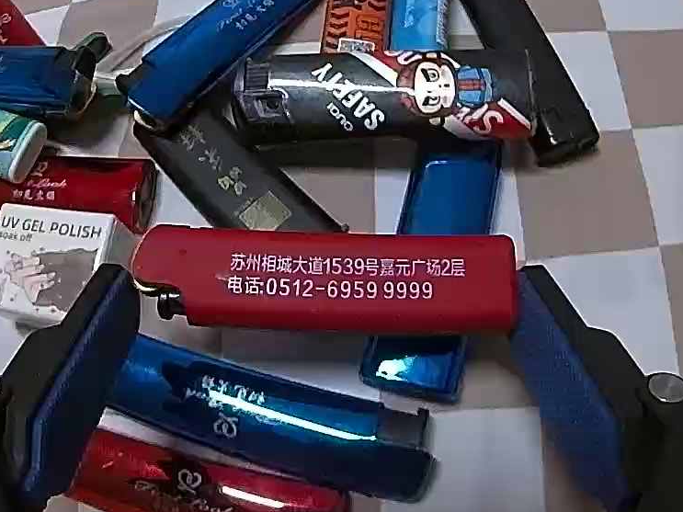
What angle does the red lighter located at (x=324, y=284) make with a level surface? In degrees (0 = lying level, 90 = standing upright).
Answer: 5°
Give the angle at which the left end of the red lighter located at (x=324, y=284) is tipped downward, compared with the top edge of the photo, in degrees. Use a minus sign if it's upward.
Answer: -2
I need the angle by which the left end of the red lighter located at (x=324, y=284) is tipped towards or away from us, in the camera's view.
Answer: away by 1°
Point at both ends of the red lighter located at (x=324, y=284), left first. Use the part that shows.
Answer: (x=130, y=270) and (x=518, y=285)
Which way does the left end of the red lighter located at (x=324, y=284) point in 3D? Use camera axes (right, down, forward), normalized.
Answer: x=-1.00, y=-0.03, z=-0.01
